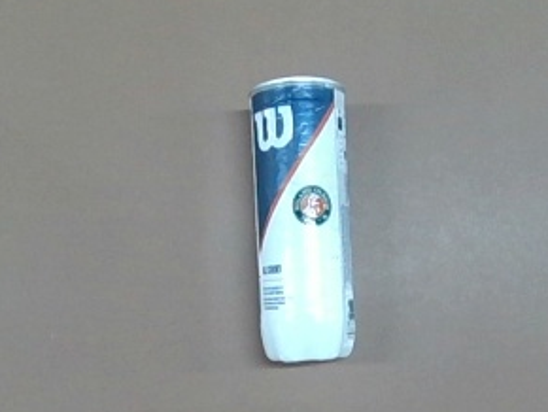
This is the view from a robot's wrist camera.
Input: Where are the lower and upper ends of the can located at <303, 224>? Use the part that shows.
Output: <309, 361> and <297, 77>
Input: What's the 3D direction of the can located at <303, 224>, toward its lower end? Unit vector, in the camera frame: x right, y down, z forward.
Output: (0.04, 0.99, -0.15)
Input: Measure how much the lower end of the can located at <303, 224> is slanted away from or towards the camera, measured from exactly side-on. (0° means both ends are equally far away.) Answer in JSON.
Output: {"direction": "towards", "degrees": 7}
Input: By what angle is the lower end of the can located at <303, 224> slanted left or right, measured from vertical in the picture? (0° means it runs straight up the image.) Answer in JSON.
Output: {"direction": "right", "degrees": 2}
